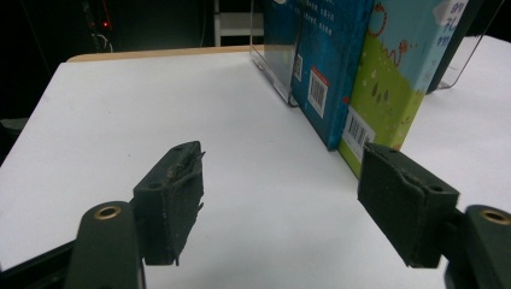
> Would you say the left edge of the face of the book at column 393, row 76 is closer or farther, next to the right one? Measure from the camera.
farther
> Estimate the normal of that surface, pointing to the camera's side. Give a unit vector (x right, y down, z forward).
x=-0.97, y=0.17, z=-0.16
